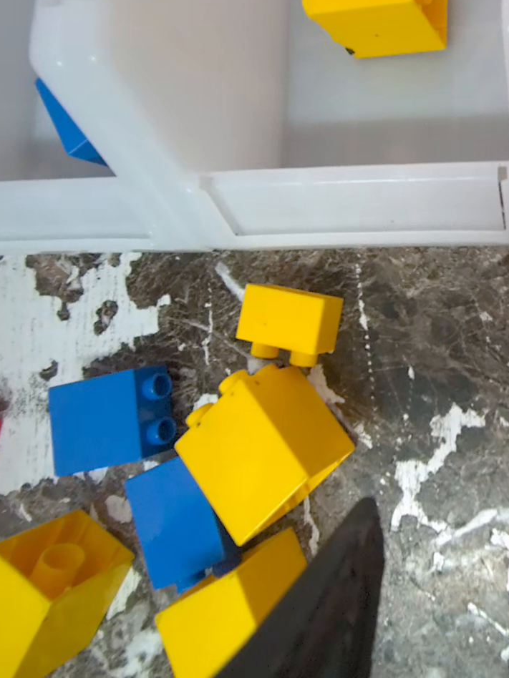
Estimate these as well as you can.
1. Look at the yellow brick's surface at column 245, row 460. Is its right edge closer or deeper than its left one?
closer
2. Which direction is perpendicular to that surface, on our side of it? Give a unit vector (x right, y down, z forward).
[-0.60, 0.06, -0.80]
